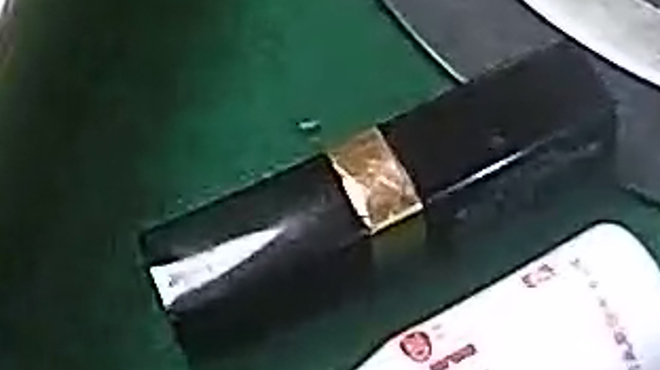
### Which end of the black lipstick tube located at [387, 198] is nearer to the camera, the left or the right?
the left end

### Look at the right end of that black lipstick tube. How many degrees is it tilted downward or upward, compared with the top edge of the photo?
26 deg upward

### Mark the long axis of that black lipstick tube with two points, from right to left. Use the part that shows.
[608, 82] and [160, 304]

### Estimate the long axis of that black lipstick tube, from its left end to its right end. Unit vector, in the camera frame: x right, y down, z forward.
x=0.89, y=-0.41, z=0.22

